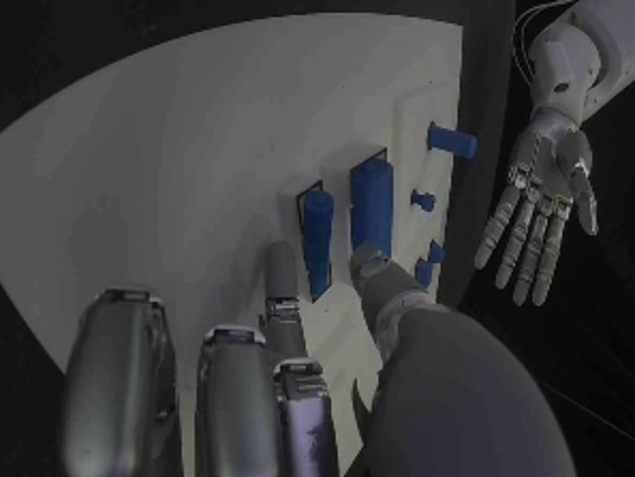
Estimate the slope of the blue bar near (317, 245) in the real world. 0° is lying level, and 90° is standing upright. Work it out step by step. Ends: upper (317, 191); lower (318, 298)
Axis, lower to upper (right, down, forward): (-0.01, -0.80, -0.60)
Up: (0.74, 0.25, -0.63)
Result: 10°
